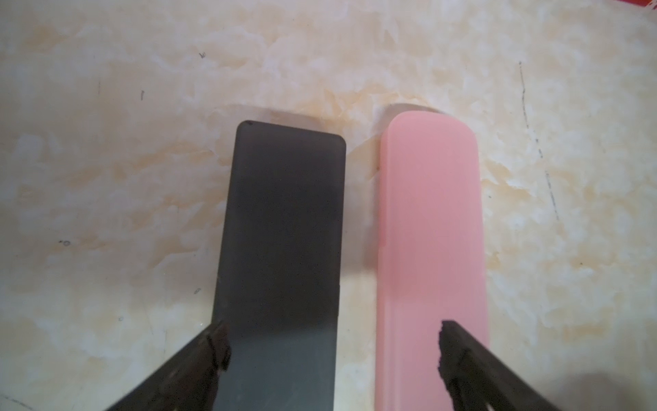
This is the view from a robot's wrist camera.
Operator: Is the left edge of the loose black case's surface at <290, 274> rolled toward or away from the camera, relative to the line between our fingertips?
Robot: toward
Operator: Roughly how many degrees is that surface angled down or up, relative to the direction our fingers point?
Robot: up by 36°
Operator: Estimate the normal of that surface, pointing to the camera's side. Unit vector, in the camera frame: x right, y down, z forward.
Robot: (0.19, -0.15, -0.97)
